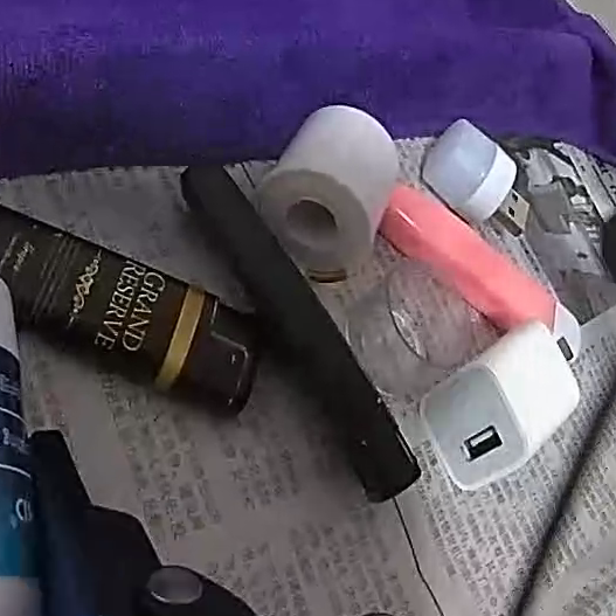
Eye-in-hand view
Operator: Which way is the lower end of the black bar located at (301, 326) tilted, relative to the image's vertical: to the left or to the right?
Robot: Right.
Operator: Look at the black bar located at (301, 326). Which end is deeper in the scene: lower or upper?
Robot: Upper.
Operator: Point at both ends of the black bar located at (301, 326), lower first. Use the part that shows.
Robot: (400, 493) and (189, 166)
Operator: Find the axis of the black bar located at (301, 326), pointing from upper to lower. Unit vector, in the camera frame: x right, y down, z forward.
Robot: x=0.57, y=0.81, z=-0.16
